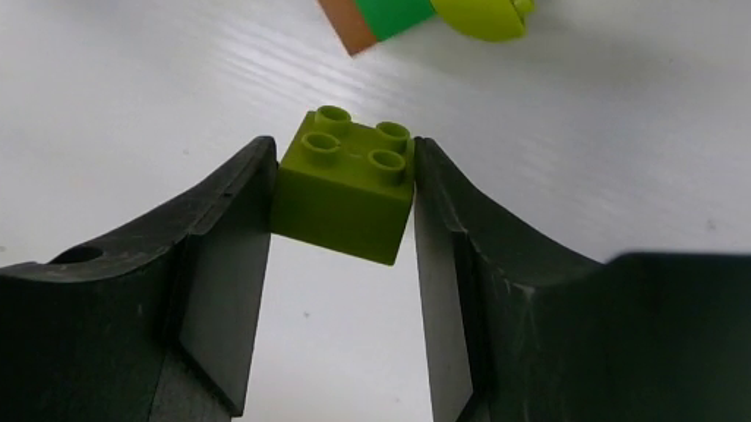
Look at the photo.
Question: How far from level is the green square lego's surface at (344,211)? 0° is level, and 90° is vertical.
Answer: 7°

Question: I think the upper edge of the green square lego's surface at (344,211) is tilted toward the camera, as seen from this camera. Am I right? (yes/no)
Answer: yes

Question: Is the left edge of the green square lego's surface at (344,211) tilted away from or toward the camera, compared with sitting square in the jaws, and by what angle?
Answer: away from the camera by 7°

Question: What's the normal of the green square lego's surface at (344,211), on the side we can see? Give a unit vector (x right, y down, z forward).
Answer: [-0.12, 0.60, -0.79]

